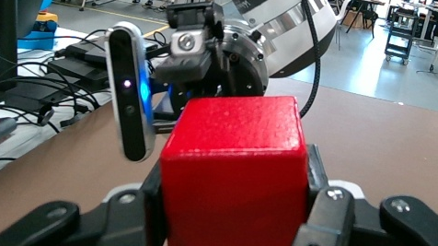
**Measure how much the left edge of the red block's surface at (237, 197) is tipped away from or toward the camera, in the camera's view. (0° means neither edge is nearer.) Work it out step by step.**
Normal (right, down, forward): [-0.12, 0.40, -0.91]
Result: 5 degrees away

